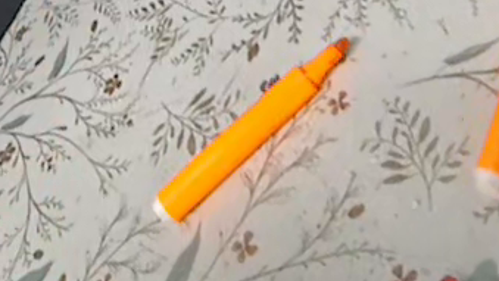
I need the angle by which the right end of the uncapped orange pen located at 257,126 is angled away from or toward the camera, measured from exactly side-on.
7 deg toward the camera.
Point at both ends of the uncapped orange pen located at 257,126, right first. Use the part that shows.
351,39 and 162,213
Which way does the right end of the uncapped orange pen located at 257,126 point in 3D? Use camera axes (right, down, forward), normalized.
(0.76, -0.64, -0.13)
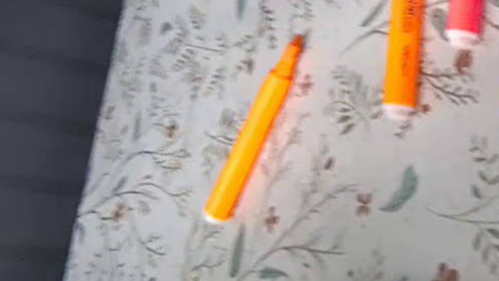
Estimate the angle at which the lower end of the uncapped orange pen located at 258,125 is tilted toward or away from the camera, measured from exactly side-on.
17 deg away from the camera.
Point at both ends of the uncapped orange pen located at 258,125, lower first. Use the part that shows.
214,220 and 300,36
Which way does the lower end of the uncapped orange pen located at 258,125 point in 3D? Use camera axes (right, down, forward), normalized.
(-0.40, 0.86, 0.30)
